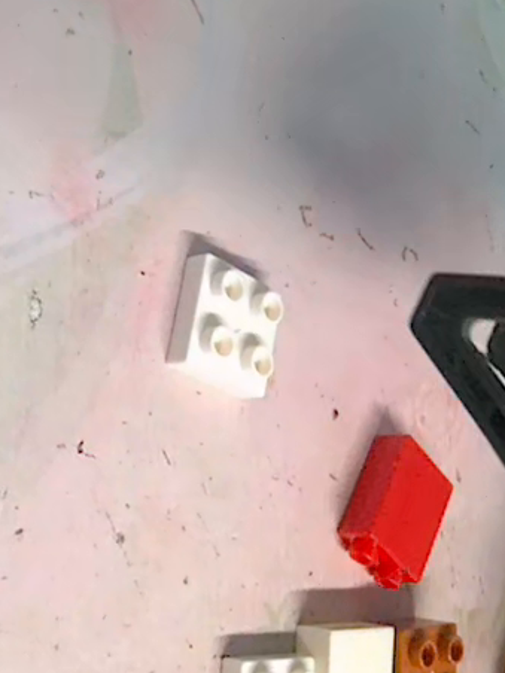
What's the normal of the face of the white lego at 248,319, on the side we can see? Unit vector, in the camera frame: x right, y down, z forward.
(0.70, -0.06, -0.71)
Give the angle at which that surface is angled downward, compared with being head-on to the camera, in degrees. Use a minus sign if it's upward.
-6
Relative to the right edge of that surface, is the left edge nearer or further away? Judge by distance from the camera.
nearer
